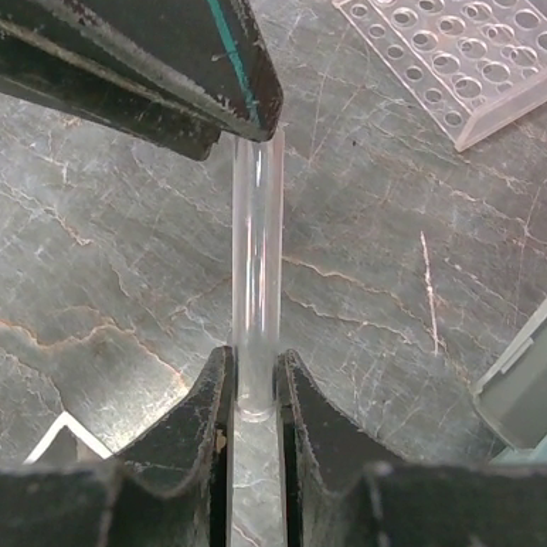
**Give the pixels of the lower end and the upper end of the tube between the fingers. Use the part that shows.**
(x=254, y=421) and (x=260, y=127)

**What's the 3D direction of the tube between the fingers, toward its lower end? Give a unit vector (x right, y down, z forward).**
[-0.02, 1.00, 0.03]

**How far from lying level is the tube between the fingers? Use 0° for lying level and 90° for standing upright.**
22°

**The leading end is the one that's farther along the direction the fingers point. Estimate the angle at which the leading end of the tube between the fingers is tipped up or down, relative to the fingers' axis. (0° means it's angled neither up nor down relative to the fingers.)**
up by 44°

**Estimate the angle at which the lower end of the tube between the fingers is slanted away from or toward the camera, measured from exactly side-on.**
away by 2°

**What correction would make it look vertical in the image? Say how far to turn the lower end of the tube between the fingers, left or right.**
turn it right by 1°

